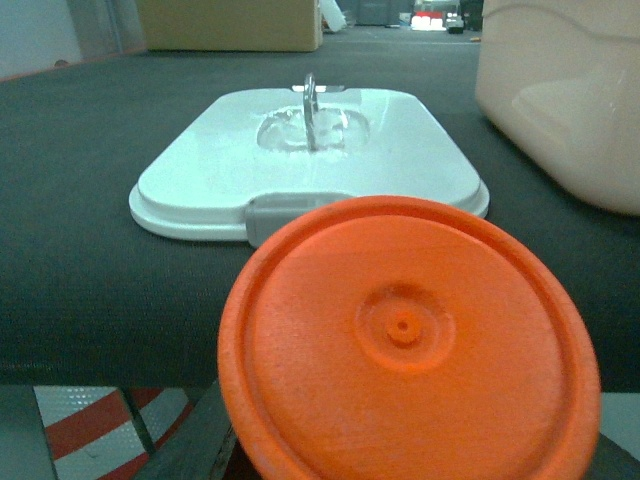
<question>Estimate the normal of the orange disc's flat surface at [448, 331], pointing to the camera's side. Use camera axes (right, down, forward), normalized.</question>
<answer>(0.01, -0.32, -0.95)</answer>
